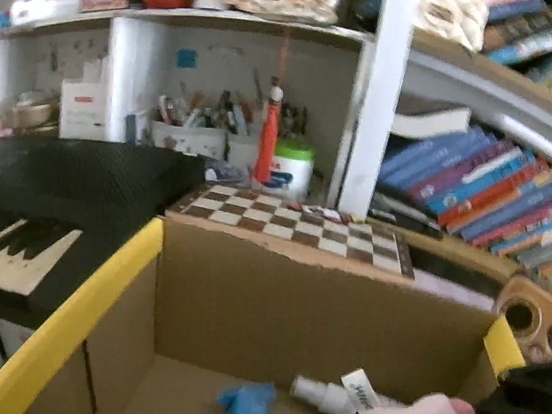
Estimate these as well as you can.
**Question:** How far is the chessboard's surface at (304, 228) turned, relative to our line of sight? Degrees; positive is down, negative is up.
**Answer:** -67

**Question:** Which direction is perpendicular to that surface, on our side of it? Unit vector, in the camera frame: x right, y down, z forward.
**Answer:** [0.19, -0.92, -0.34]

